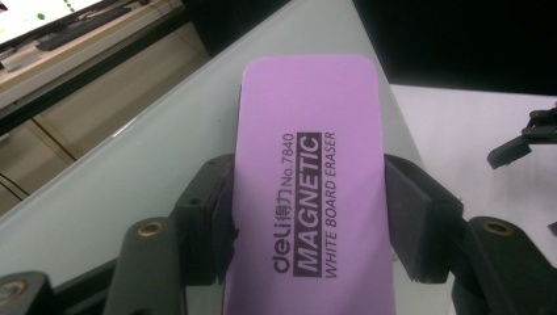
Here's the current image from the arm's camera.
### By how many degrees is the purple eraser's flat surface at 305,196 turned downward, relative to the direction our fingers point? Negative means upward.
-32

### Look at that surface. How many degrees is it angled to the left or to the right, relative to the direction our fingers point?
right by 1°

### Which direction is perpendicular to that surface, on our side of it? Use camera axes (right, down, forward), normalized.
x=0.02, y=-0.25, z=-0.97

